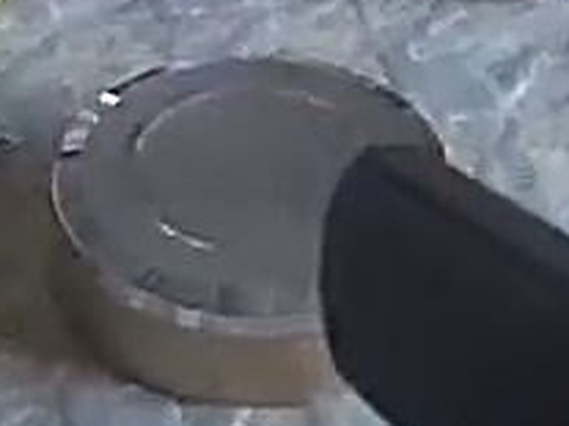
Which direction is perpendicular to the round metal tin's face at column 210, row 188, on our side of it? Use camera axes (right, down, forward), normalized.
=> x=0.05, y=-0.72, z=-0.69
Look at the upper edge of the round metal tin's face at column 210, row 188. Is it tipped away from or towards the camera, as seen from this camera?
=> away
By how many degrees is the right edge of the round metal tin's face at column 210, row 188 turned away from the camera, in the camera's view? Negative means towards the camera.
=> 2
